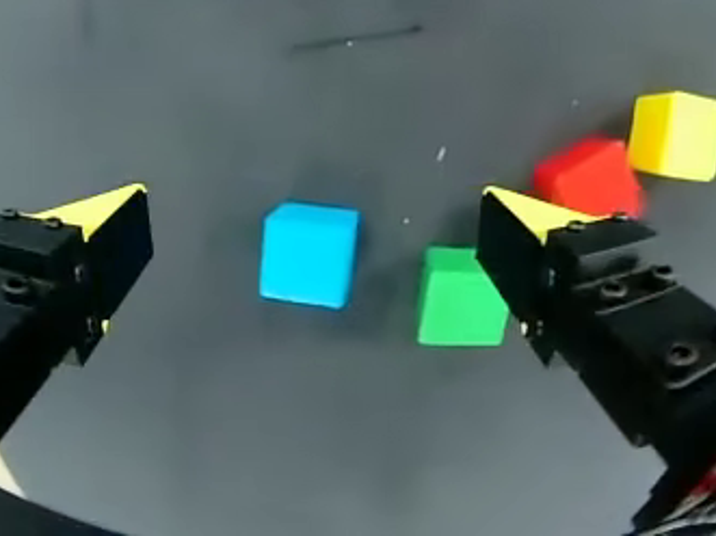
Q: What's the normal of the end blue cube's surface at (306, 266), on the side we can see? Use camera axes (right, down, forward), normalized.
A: (-0.05, 0.28, -0.96)
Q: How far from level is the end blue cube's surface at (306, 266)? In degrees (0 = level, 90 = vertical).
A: 4 degrees
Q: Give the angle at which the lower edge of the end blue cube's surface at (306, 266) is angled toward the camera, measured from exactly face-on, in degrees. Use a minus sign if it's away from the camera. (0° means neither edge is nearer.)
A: -16
